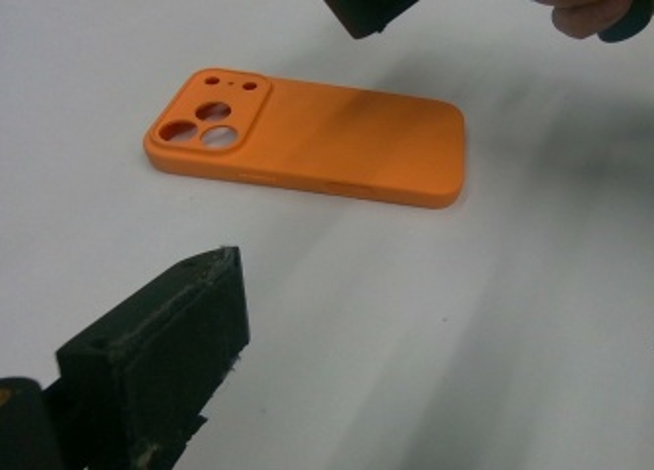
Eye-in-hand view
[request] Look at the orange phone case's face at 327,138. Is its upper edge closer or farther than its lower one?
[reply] farther
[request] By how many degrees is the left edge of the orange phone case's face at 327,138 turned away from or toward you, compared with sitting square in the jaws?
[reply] 8° toward
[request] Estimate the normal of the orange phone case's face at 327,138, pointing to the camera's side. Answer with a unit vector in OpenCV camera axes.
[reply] [-0.03, -0.60, -0.80]
